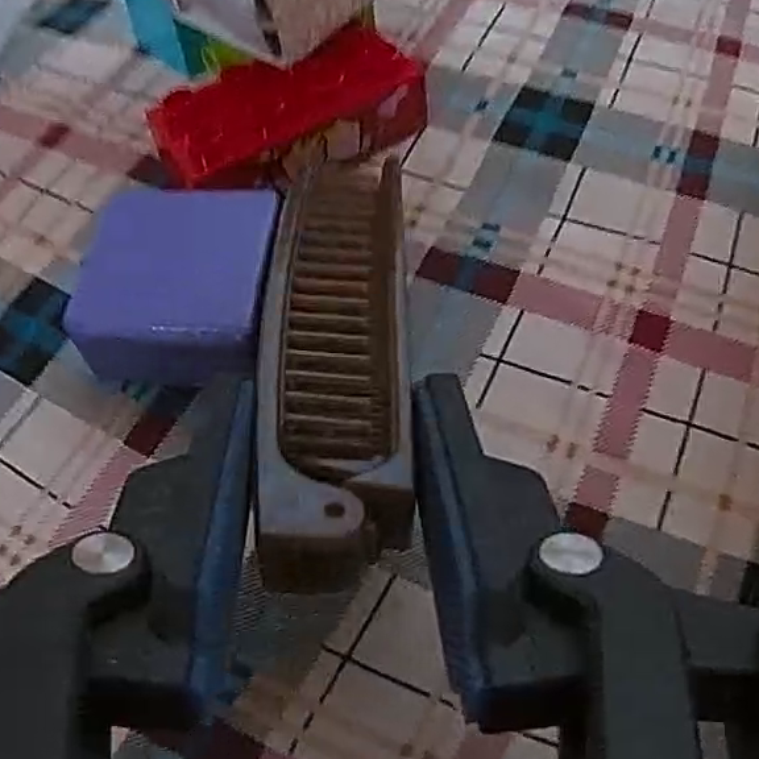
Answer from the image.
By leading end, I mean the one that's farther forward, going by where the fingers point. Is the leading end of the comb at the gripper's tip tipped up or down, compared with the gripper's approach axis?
up

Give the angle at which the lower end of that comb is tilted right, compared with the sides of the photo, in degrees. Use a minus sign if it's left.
-2

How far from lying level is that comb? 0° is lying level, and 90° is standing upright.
0°

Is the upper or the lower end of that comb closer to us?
lower

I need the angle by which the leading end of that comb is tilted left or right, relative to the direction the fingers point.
right by 2°

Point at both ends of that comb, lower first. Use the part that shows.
column 329, row 594 and column 341, row 157

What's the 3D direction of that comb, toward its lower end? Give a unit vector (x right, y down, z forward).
x=0.01, y=0.85, z=-0.52

